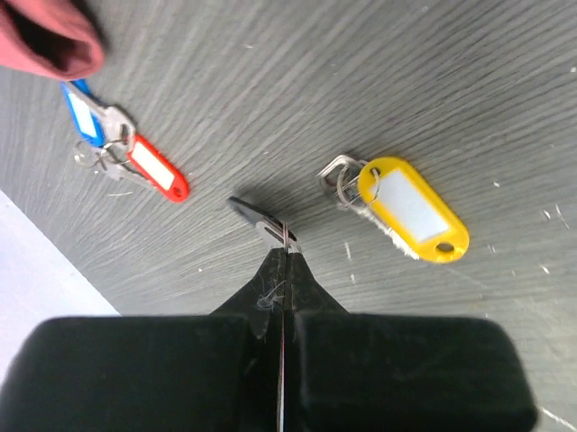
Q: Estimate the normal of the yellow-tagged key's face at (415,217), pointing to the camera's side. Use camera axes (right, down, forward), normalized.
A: [-0.46, 0.58, -0.68]
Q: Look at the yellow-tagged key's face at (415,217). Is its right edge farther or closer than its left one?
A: closer
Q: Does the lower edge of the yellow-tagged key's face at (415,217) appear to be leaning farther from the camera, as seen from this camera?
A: yes
